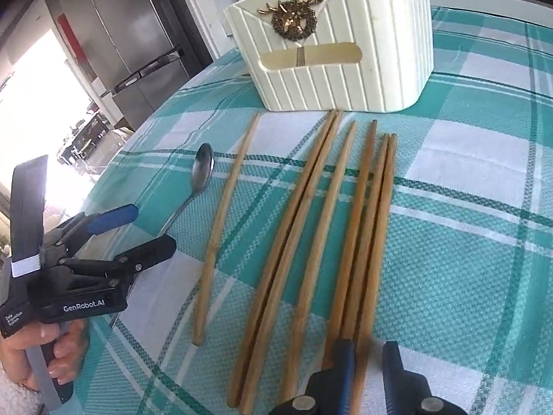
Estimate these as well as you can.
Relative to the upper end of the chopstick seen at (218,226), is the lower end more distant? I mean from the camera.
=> nope
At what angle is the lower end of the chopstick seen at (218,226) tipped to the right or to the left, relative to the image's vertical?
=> to the left by 15°
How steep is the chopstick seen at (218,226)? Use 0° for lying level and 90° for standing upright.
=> 0°
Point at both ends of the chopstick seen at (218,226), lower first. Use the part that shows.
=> (196,345) and (258,111)
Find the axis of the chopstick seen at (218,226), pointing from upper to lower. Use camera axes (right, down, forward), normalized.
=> x=-0.12, y=0.77, z=-0.63
